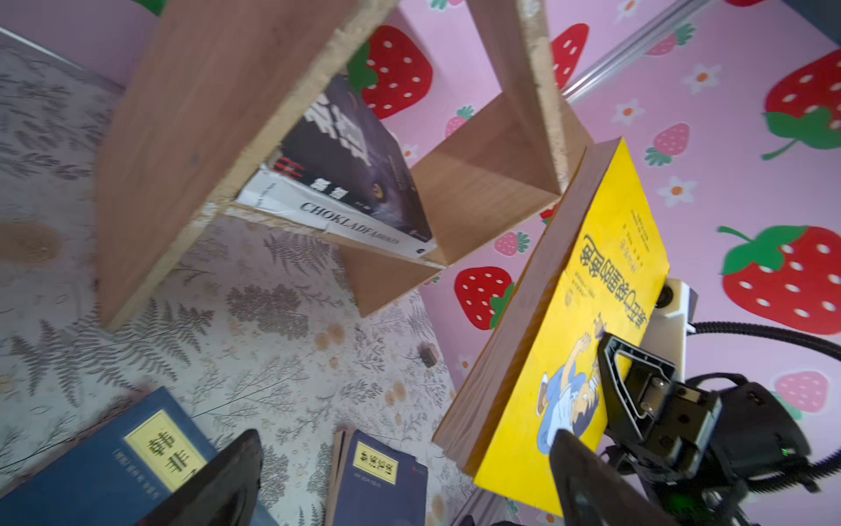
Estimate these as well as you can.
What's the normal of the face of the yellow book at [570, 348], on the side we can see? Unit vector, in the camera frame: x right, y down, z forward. [0.60, 0.07, -0.80]
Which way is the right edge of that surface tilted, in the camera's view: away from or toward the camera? Away.
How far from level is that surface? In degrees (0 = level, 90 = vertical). 42 deg.
